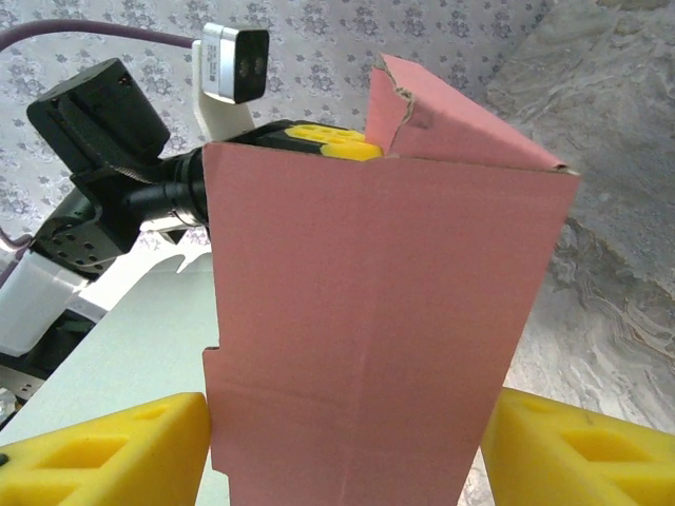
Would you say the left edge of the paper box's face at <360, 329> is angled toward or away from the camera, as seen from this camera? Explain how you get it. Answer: Normal (right, down, forward): x=-0.17, y=0.37, z=-0.91
Result: Away
